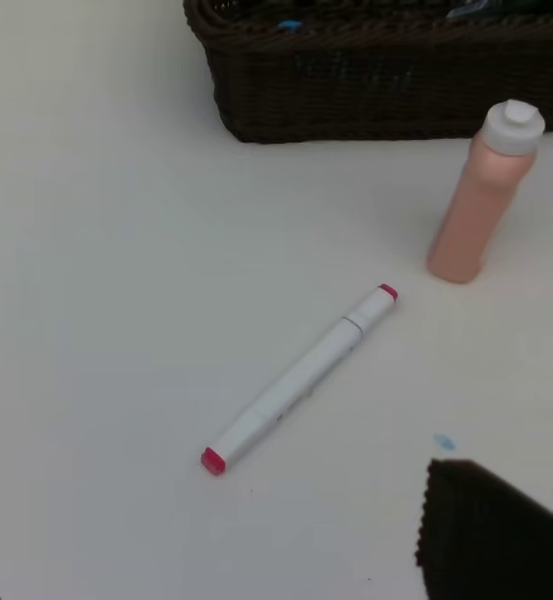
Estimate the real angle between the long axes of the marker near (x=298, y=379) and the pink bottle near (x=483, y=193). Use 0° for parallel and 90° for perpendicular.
79°
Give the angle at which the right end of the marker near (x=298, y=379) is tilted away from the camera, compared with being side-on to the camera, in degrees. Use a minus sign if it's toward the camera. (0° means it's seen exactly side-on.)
26
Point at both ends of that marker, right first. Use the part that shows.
(x=393, y=287) and (x=207, y=469)
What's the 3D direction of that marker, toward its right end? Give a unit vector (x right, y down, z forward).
[0.65, -0.59, 0.48]
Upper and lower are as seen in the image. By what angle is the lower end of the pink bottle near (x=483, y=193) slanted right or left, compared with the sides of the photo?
25° left
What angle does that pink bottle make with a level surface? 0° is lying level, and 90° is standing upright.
80°
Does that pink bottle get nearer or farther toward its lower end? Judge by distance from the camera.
farther
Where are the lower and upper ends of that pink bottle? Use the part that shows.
(x=442, y=279) and (x=526, y=102)
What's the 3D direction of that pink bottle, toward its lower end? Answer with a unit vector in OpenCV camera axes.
[-0.18, 0.69, 0.70]
